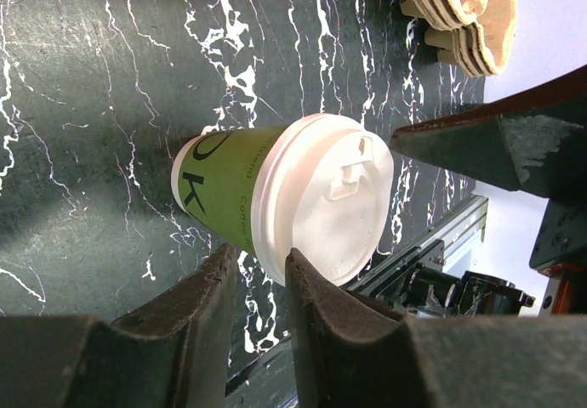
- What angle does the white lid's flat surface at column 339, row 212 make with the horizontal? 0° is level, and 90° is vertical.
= 3°
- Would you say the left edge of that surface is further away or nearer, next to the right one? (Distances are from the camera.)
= nearer
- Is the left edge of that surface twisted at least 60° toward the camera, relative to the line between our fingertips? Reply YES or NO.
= NO
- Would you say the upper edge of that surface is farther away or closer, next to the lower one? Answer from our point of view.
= closer
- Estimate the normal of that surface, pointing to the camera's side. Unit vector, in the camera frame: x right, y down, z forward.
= x=0.71, y=0.25, z=-0.65
